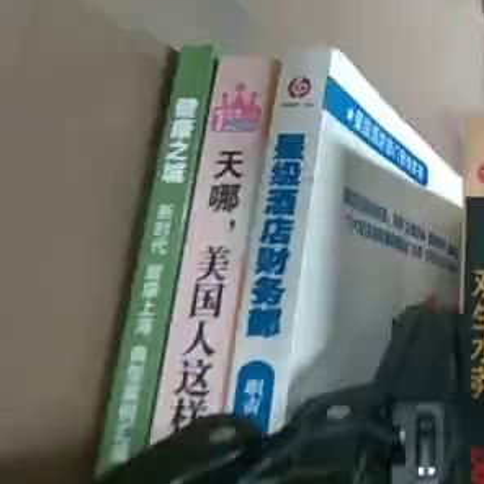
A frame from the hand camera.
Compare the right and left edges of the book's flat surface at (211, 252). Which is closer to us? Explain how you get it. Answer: Normal (right, down, forward): x=-0.49, y=-0.17, z=-0.85
Result: the right edge
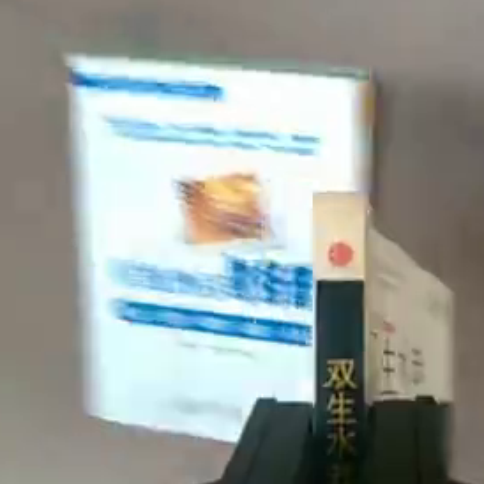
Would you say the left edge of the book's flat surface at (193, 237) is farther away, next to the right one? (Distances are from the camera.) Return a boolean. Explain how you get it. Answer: Normal (right, down, forward): x=-0.37, y=0.28, z=-0.89
Result: true
